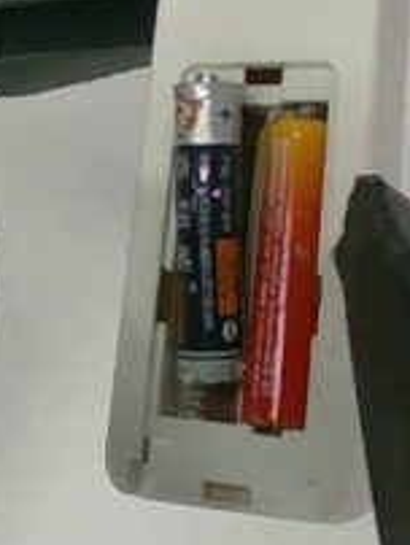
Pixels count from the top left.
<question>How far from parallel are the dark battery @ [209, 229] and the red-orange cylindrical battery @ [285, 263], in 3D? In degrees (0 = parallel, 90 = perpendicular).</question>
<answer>4 deg</answer>
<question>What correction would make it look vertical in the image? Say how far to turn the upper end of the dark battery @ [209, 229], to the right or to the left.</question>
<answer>0 deg</answer>
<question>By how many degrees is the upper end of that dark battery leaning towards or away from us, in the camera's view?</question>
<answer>4 deg away</answer>
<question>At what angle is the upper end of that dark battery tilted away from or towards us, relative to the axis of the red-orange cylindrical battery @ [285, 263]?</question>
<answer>1 deg towards</answer>
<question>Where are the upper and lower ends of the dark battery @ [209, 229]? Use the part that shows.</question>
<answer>[208, 79] and [210, 384]</answer>
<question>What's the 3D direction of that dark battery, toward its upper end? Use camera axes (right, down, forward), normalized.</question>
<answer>x=0.00, y=-1.00, z=0.04</answer>
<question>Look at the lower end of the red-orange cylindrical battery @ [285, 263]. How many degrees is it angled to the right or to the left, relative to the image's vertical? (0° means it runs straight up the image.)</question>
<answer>3 deg left</answer>
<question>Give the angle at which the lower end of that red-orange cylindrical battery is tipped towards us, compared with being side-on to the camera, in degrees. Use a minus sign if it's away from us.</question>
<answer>4</answer>
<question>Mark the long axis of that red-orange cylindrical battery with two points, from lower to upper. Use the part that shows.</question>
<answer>[276, 429] and [294, 104]</answer>
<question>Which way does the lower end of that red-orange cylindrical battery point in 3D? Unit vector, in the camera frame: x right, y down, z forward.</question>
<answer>x=-0.07, y=1.00, z=-0.06</answer>
